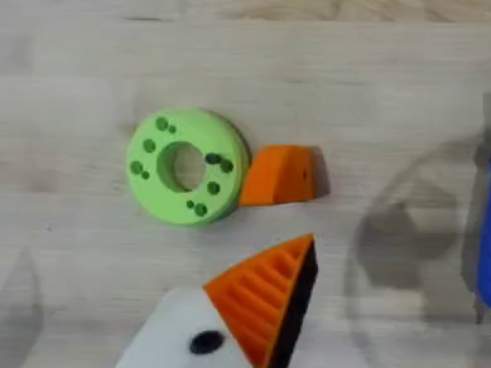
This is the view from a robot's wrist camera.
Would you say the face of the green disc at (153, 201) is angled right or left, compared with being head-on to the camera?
Left.

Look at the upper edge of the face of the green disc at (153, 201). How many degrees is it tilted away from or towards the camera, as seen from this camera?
Towards the camera by 3 deg.

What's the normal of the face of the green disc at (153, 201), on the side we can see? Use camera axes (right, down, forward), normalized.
(-0.40, 0.01, -0.92)

